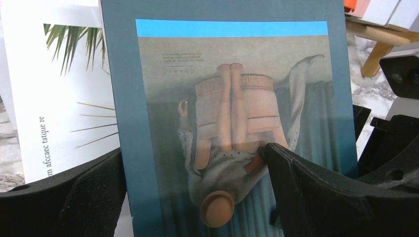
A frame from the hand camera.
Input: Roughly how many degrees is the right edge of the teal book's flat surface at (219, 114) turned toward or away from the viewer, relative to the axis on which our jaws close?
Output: away by 17°
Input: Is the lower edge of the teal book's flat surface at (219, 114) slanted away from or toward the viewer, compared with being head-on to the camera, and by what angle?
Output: toward by 4°
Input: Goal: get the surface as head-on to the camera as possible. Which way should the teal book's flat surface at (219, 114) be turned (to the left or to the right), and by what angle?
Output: turn it left by 20°
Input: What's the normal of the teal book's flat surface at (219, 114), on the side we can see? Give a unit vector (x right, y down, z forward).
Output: [0.30, -0.05, -0.95]
